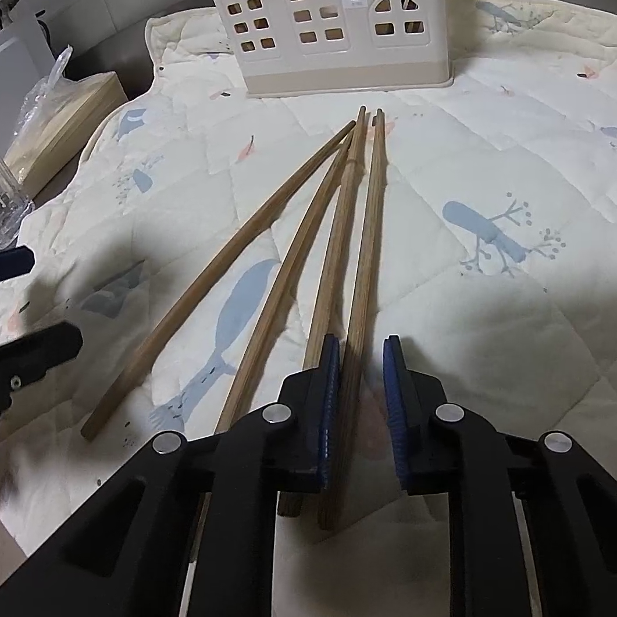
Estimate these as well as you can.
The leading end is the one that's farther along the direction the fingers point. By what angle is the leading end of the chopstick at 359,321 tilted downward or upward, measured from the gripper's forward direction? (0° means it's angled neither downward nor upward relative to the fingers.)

Upward by 37 deg

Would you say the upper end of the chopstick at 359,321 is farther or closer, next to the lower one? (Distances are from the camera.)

Farther

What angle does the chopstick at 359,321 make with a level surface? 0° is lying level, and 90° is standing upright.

1 deg

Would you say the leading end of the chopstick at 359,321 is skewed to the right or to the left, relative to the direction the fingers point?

To the right

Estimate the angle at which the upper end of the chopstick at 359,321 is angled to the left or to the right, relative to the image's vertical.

To the right by 8 deg

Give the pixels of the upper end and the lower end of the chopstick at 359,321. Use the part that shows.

386,109 and 330,530

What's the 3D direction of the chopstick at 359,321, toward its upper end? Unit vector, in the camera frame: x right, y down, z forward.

[0.19, -0.86, 0.47]

